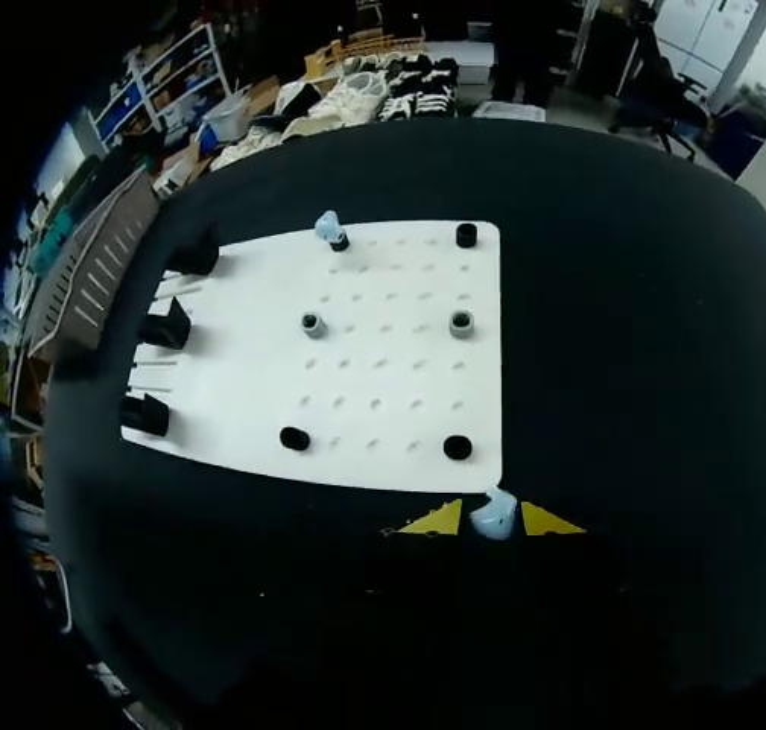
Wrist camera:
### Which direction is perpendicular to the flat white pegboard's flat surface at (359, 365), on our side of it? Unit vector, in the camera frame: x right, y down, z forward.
[-0.23, -0.34, -0.91]

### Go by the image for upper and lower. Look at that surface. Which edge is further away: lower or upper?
upper

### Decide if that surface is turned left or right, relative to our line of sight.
left

